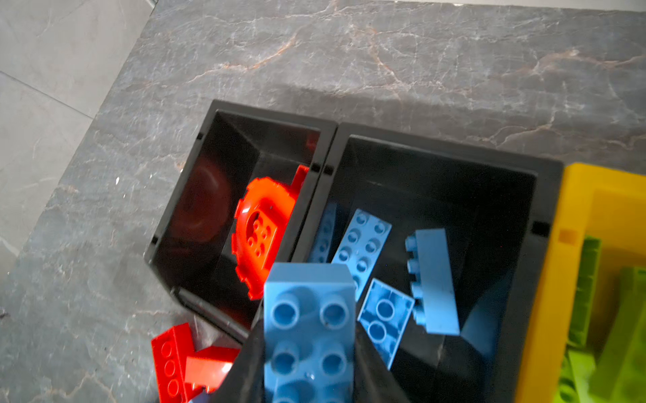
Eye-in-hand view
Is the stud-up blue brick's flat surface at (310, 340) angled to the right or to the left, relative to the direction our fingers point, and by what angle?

1° to the left

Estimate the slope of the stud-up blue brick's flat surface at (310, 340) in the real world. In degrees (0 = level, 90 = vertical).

24°

